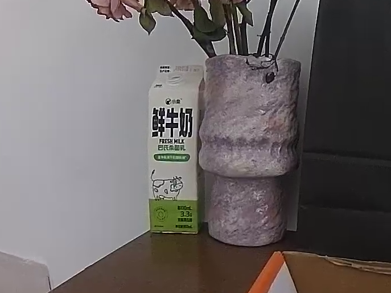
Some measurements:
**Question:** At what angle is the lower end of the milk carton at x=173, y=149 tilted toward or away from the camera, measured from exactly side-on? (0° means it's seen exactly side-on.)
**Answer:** 5 degrees away from the camera

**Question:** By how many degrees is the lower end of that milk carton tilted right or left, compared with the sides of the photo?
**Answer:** 1 degree right

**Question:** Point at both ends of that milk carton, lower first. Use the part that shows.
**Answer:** x=176, y=233 and x=174, y=65

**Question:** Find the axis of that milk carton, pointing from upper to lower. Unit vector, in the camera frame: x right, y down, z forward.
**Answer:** [0.01, 1.00, 0.09]

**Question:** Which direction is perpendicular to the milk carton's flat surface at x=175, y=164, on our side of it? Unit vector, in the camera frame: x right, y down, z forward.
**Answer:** [-0.19, 0.09, -0.98]

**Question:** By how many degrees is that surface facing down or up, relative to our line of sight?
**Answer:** 8 degrees down

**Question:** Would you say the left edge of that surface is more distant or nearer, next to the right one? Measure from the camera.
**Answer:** More distant

